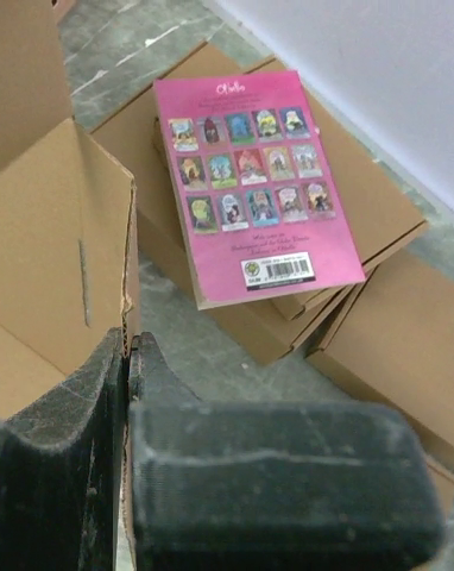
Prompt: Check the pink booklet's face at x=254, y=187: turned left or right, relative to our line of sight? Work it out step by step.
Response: Normal (right, down, forward): [0.21, -0.31, -0.93]
Result: right

